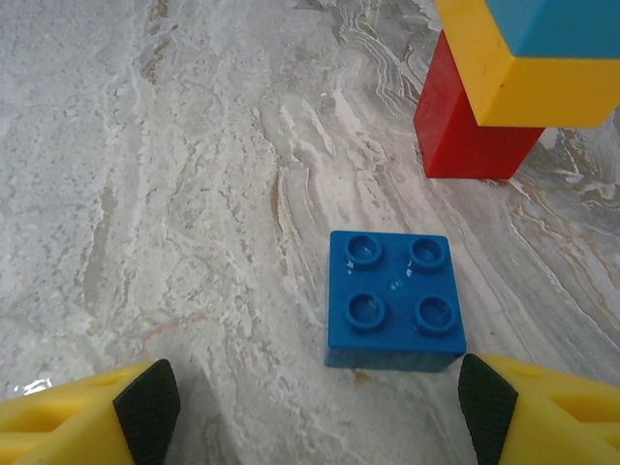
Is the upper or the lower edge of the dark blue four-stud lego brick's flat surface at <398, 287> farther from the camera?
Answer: the upper edge
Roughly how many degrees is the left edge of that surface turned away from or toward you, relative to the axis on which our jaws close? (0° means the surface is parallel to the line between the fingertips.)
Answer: 3° toward me
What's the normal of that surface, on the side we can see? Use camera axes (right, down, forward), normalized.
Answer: [0.04, -0.51, -0.86]
